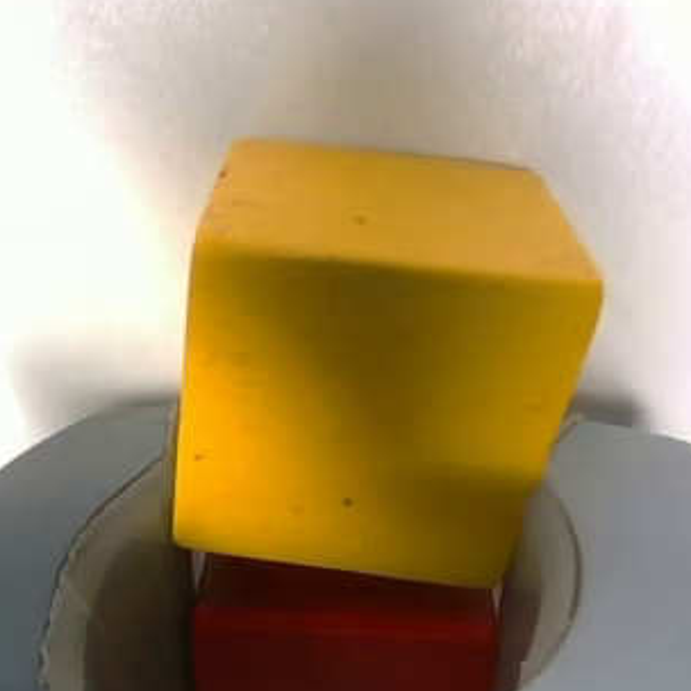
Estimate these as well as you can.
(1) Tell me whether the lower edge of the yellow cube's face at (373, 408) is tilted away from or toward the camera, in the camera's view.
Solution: away from the camera
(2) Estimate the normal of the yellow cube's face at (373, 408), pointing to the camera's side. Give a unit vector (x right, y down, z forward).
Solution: (0.02, 0.38, -0.93)
